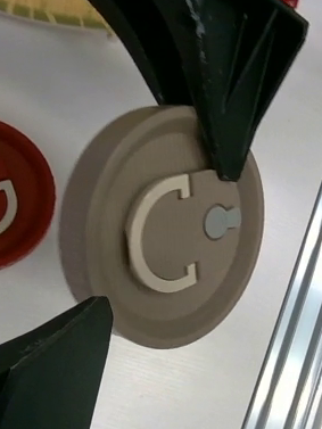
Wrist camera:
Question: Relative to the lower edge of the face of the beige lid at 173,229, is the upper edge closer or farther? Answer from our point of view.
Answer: closer

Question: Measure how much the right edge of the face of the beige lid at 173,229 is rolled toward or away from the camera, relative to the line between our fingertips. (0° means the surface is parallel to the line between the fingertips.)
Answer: 46° away

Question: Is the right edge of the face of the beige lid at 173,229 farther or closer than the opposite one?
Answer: farther

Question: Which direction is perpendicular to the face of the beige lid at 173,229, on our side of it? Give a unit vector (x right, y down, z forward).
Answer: [0.61, 0.12, -0.79]

